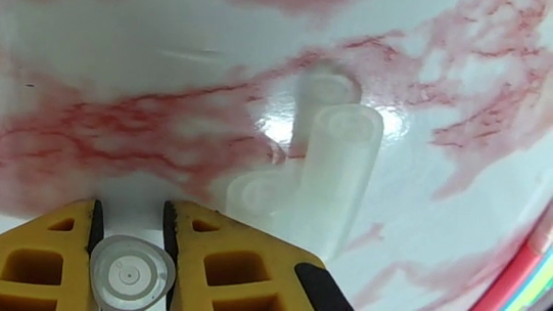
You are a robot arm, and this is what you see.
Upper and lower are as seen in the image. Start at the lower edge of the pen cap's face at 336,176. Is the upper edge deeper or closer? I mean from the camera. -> closer
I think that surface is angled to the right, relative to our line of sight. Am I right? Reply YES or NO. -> YES
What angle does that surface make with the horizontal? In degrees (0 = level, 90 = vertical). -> 0 degrees
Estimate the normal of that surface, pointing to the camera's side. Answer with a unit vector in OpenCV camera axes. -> (0.24, 0.62, -0.74)
